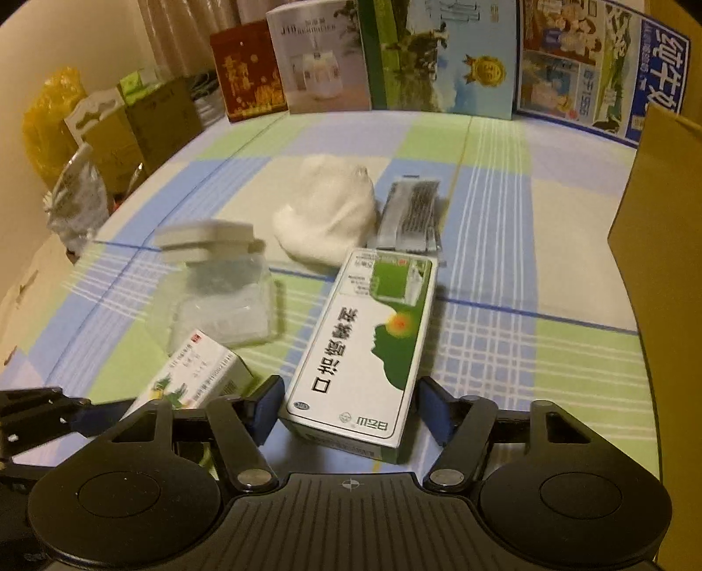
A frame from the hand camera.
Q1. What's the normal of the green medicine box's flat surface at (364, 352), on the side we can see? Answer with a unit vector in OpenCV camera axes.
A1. [-0.13, -0.68, -0.72]

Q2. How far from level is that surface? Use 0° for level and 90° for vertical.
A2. 2 degrees

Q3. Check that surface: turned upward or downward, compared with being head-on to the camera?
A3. Upward

